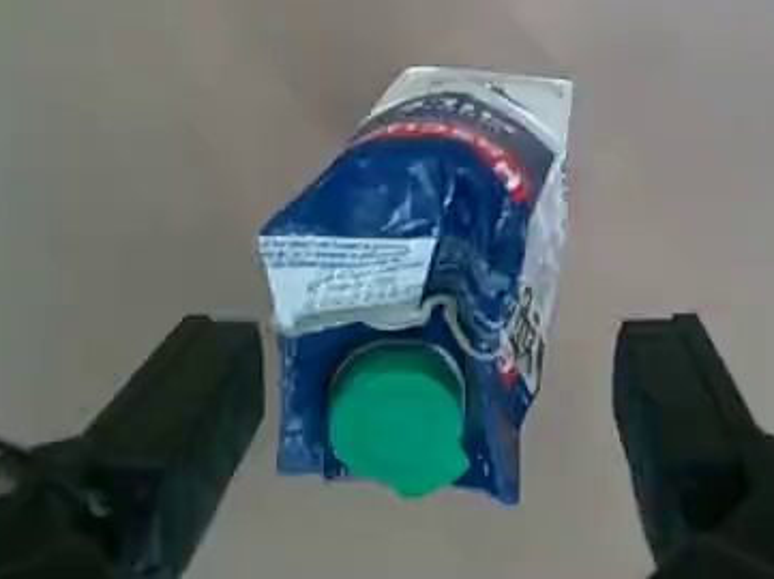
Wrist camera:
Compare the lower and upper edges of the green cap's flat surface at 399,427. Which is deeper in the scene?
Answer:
Lower
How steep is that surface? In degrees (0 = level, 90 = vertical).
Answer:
7°
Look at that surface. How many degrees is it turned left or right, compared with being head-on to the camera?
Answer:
6° left
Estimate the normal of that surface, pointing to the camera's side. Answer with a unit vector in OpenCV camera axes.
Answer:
(-0.10, 0.48, -0.87)
